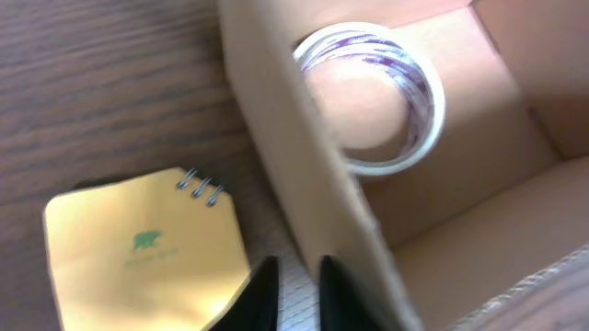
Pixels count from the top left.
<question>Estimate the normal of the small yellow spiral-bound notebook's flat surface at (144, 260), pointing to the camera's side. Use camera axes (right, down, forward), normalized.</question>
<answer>(0.16, -0.25, -0.96)</answer>
